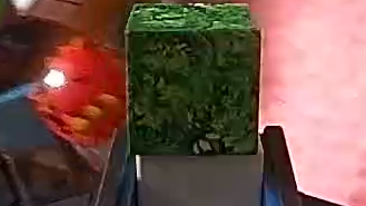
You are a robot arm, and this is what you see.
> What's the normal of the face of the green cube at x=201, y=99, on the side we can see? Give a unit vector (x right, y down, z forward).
[-0.03, 0.32, -0.95]
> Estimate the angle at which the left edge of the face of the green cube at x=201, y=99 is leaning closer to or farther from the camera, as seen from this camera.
0°
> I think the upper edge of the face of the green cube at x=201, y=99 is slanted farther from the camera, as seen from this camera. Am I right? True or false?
False
